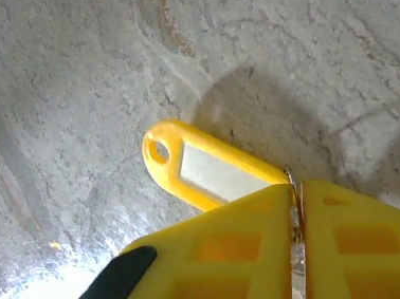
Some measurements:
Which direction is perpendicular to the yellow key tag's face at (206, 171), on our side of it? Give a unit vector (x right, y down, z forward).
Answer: (-0.60, 0.20, -0.77)
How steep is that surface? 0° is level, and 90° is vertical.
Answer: 3 degrees
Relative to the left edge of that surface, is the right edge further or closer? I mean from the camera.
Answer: Closer
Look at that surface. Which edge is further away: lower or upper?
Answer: Lower
